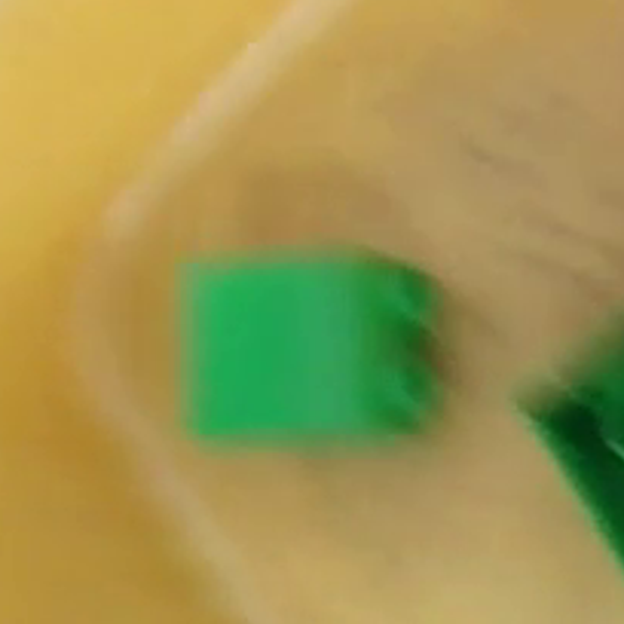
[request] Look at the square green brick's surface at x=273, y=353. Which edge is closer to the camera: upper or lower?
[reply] lower
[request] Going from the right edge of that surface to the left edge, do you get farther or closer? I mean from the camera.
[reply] farther
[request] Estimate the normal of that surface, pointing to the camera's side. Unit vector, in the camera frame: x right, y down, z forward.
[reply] x=-0.41, y=-0.18, z=-0.89
